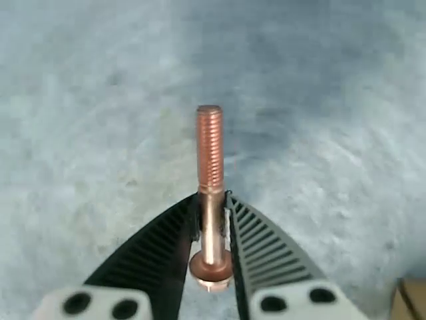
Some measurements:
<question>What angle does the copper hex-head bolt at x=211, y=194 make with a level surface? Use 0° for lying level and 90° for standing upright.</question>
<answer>12 degrees</answer>
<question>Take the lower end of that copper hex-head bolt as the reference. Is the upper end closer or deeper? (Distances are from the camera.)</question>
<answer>closer</answer>
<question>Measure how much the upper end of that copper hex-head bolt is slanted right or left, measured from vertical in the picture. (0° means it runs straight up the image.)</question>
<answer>0 degrees</answer>
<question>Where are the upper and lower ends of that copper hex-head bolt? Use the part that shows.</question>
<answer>x=212, y=105 and x=211, y=291</answer>
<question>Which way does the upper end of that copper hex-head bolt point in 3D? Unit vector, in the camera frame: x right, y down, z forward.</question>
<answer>(0.00, -0.97, -0.23)</answer>
